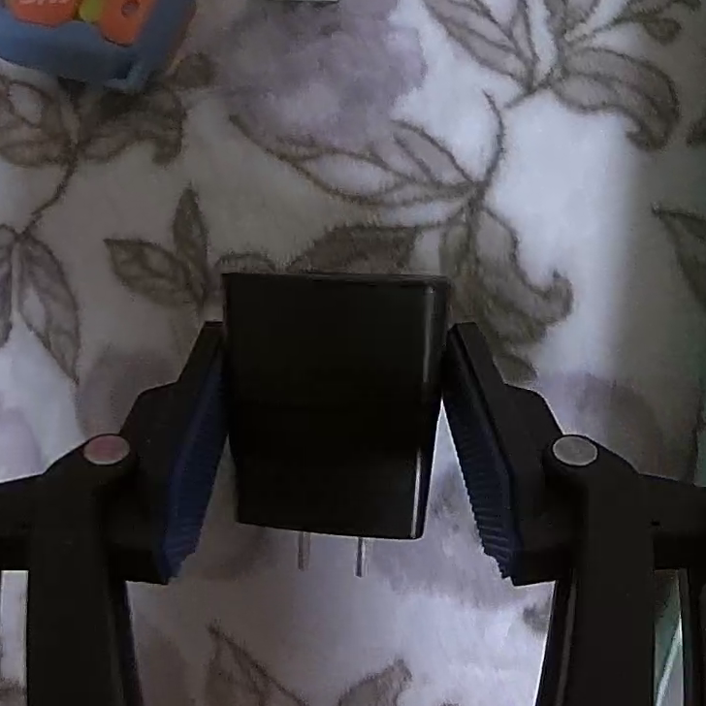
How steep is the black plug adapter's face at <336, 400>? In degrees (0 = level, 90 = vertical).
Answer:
17°
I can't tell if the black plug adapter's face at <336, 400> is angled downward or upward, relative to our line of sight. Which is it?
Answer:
down
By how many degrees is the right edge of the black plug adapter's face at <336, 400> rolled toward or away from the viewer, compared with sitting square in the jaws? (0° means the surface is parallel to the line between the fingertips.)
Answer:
7° toward
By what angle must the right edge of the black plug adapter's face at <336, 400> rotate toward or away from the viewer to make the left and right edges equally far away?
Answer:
turn it 7° away from the viewer
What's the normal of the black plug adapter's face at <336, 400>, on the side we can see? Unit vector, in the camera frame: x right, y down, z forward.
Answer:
(-0.08, 0.31, -0.95)
